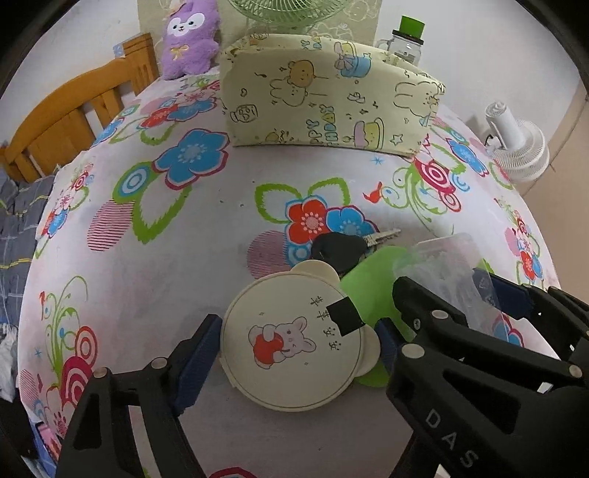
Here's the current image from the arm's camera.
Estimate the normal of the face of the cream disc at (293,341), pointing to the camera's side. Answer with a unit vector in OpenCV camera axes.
(-0.05, -0.49, -0.87)

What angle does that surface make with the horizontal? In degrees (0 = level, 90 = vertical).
7 degrees

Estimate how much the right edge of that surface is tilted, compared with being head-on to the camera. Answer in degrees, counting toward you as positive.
3

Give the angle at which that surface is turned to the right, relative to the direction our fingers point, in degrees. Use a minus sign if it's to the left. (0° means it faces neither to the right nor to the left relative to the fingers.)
-4

